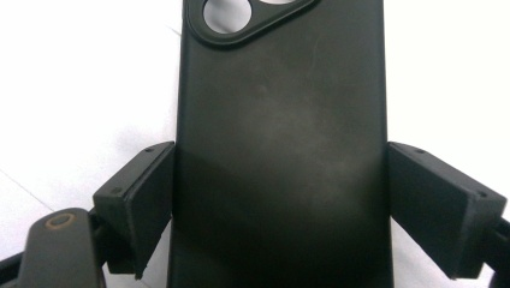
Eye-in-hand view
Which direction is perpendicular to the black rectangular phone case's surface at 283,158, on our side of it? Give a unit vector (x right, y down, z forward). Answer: (0.02, -0.04, -1.00)
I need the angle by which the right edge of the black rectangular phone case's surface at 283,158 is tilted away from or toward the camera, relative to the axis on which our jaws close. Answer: away by 1 degree
